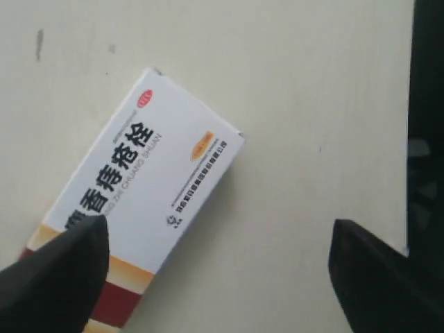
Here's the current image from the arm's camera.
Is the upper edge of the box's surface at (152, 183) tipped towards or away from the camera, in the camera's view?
Towards.
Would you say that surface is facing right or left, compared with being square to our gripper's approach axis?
Right.
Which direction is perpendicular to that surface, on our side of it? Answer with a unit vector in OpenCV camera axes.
[0.30, 0.25, -0.92]
